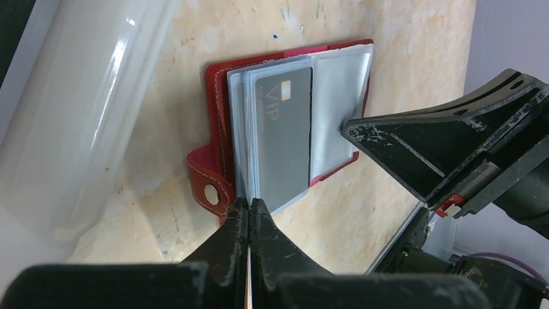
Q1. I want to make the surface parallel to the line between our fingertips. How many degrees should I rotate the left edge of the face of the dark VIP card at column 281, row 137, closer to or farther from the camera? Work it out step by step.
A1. Normal (right, down, forward): x=0.77, y=0.23, z=-0.59
Line between the fingertips: x=1.00, y=0.00, z=0.07
Result: Turn it 47° farther from the camera

